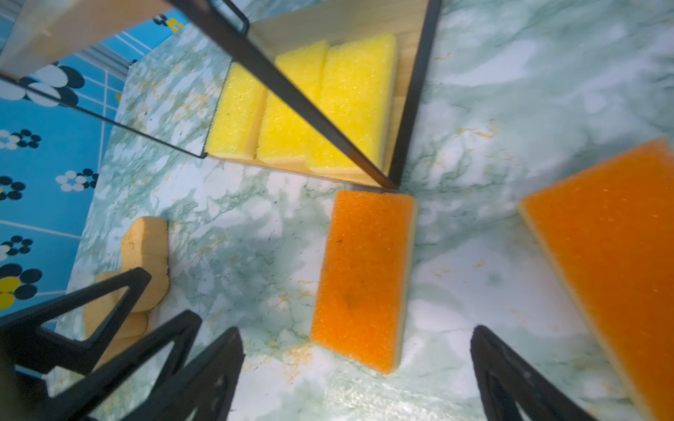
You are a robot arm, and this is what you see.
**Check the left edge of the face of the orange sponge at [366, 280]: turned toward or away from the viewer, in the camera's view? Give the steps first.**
Normal (right, down, forward): x=-0.53, y=-0.20, z=-0.83
Result: Away.

